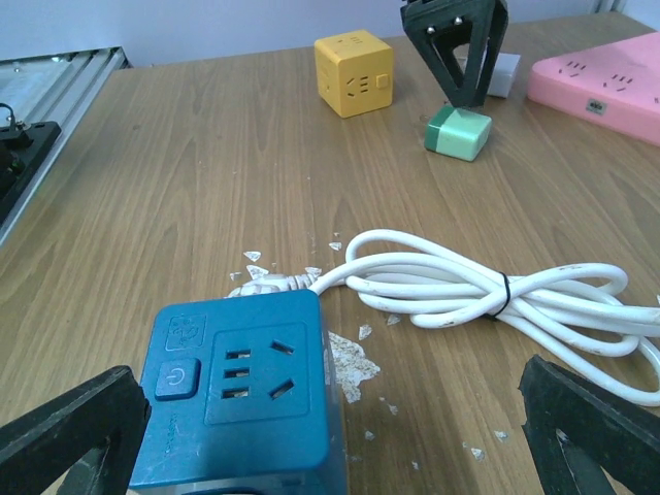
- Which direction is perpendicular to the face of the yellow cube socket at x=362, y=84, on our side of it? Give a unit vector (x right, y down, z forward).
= [0.35, 0.66, -0.67]
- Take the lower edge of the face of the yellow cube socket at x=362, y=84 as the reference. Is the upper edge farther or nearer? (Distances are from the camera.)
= Nearer.
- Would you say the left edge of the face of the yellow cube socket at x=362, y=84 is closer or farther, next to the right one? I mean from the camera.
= Closer.
